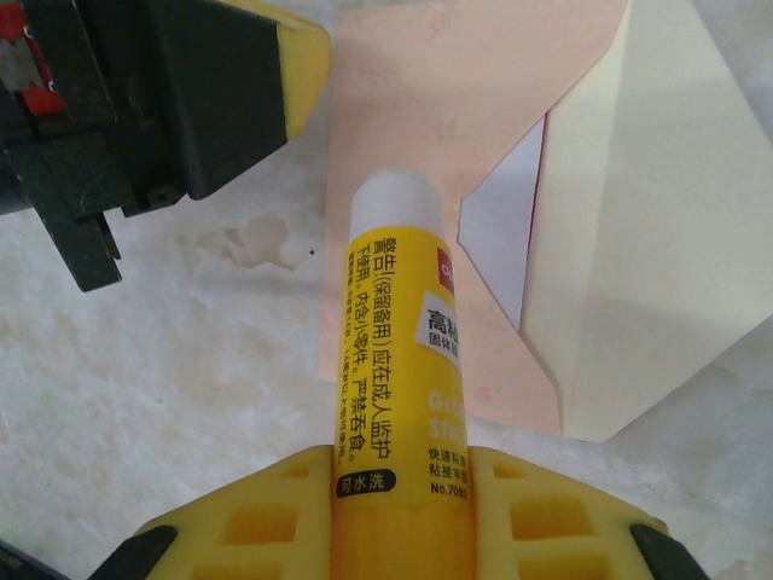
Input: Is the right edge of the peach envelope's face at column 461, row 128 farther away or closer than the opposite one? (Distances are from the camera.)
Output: Closer.
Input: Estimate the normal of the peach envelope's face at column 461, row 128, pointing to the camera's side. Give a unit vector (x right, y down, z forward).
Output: (-0.42, 0.15, -0.89)
